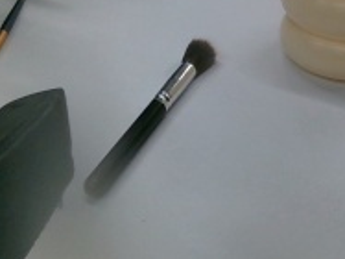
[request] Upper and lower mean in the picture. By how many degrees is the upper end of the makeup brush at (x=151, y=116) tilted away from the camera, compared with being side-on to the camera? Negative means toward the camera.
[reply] 38
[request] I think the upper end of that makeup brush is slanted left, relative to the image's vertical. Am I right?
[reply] Nope.
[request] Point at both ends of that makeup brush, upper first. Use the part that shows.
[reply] (x=209, y=44) and (x=88, y=194)
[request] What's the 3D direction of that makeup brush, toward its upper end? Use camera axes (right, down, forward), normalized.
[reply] x=0.47, y=-0.65, z=0.59
